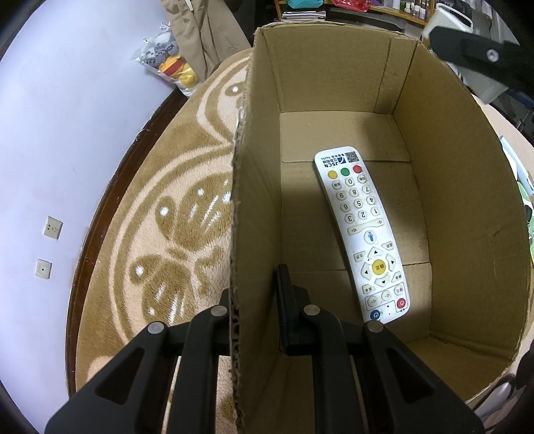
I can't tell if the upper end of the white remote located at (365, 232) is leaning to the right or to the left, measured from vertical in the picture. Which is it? left
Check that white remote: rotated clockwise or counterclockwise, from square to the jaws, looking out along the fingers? CCW
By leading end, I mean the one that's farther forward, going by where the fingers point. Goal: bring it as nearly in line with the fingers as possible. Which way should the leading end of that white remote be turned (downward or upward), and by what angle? turn it down by 57°
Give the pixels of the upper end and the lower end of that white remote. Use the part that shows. (331, 146) and (387, 322)
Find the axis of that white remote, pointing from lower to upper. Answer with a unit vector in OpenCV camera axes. [-0.23, -0.93, 0.30]
